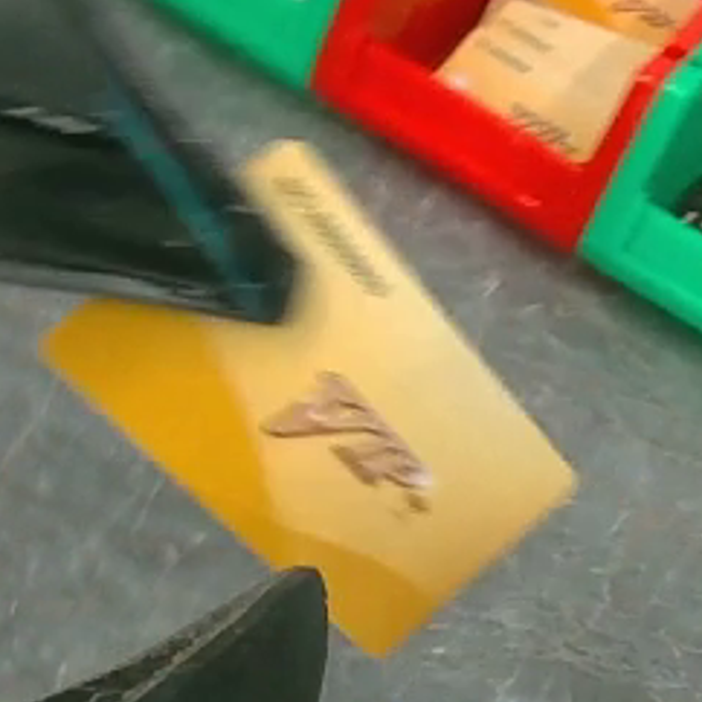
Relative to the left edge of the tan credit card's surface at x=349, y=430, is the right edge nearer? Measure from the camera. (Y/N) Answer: N
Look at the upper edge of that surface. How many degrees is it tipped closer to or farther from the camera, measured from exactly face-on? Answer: closer to the camera by 9°
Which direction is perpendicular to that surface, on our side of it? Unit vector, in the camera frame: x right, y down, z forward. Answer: (0.24, 0.09, -0.97)
